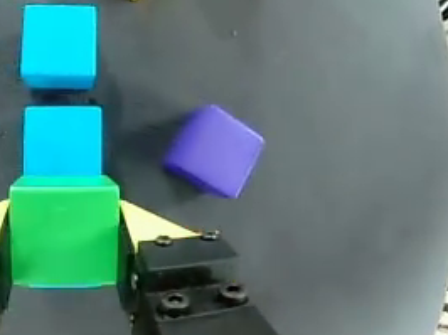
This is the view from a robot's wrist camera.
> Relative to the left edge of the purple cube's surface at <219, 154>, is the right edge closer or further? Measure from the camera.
further
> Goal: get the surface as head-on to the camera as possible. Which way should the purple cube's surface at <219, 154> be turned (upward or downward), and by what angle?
0 deg
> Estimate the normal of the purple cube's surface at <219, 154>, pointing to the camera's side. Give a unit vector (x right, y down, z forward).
(0.42, 0.04, -0.91)
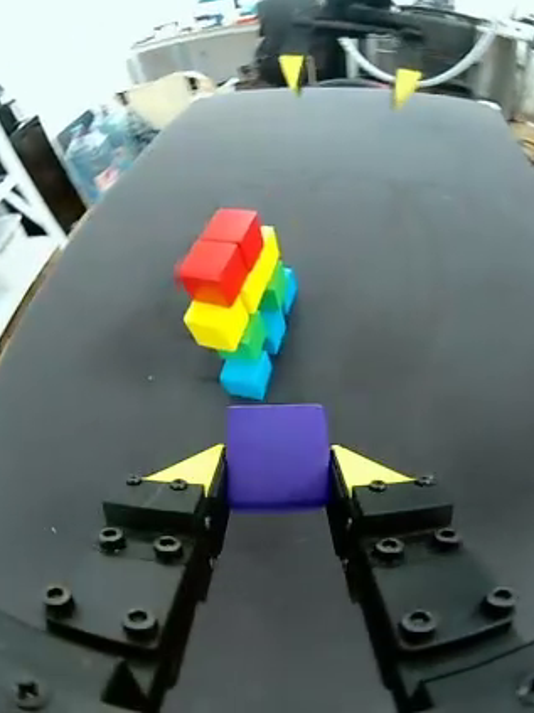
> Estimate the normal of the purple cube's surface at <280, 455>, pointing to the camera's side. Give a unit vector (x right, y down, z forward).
(0.00, -0.57, -0.82)
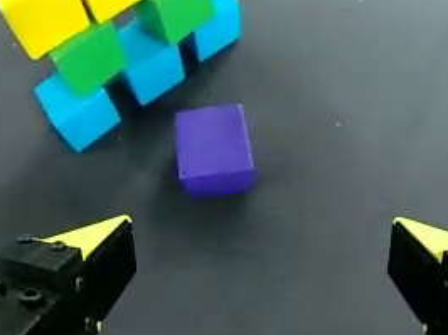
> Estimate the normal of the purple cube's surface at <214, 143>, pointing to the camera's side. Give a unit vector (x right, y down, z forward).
(-0.05, -0.34, -0.94)
